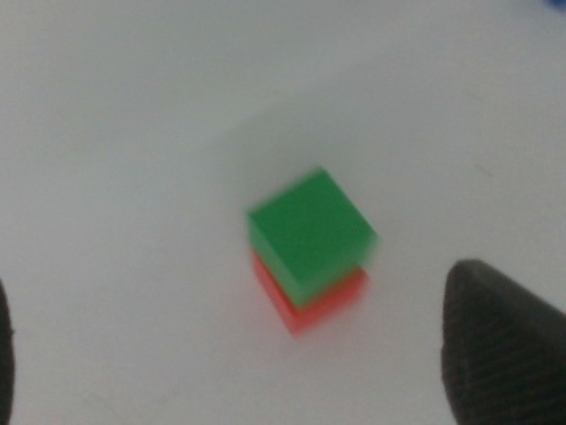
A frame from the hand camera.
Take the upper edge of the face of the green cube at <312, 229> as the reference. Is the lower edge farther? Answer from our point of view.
Nope
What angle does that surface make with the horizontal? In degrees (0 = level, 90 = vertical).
8 degrees
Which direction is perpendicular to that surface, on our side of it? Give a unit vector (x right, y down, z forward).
[0.05, -0.28, -0.96]
